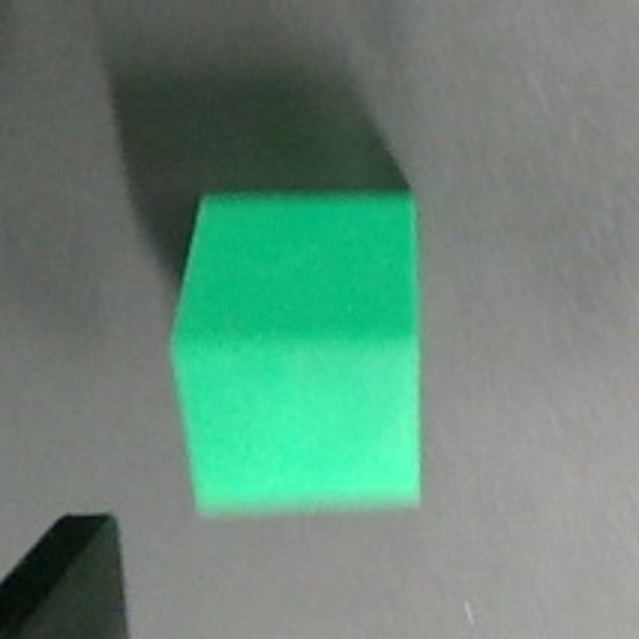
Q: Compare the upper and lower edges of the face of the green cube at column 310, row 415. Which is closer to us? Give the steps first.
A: Normal (right, down, forward): (-0.03, 0.56, -0.83)
Result: upper
